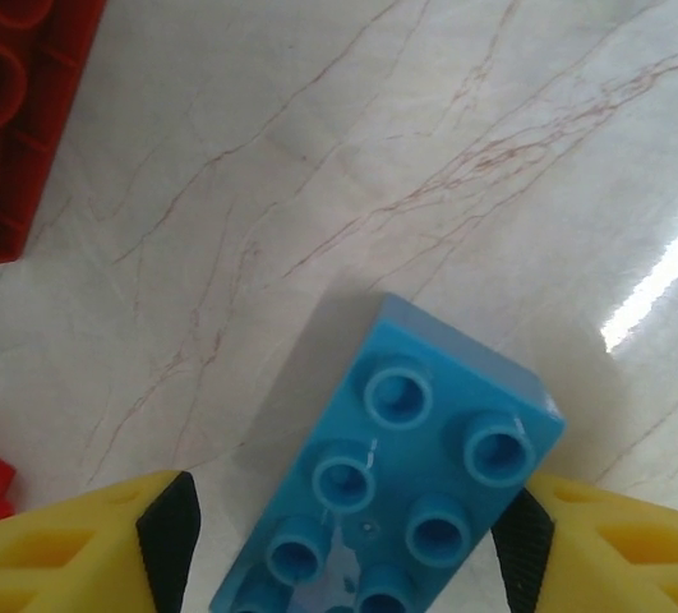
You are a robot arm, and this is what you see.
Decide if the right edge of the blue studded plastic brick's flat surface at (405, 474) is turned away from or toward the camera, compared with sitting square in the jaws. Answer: Toward
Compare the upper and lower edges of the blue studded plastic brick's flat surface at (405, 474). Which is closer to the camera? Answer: Upper
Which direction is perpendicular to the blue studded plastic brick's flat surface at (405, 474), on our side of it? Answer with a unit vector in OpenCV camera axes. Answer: [-0.17, 0.22, -0.96]
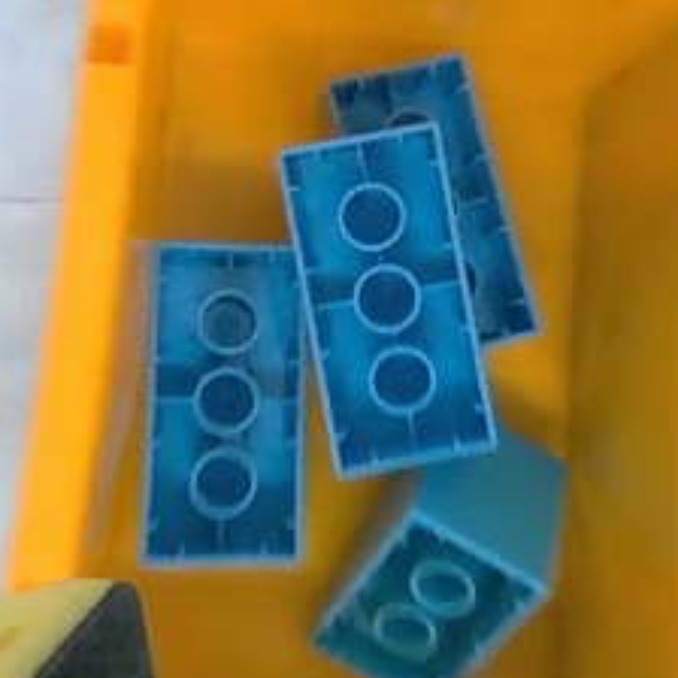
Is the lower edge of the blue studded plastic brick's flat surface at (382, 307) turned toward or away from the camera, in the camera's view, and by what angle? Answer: Away by 1 degree
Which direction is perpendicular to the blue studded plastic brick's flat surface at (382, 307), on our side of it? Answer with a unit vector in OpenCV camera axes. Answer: [-0.12, 0.05, -0.99]
